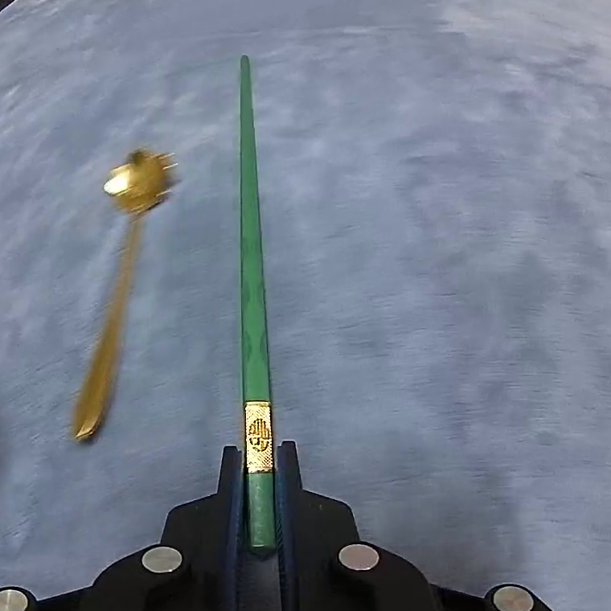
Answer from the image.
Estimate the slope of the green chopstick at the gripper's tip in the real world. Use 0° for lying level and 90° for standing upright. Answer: 2°
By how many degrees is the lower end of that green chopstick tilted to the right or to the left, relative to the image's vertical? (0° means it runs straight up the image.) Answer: Right by 2°
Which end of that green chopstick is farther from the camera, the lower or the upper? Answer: Upper
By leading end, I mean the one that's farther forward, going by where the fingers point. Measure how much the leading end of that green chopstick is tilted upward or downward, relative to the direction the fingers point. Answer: Up by 43°
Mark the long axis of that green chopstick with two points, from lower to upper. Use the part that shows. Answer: x=263, y=557 and x=244, y=56
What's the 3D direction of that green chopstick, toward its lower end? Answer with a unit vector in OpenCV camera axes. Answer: x=0.09, y=0.81, z=-0.58
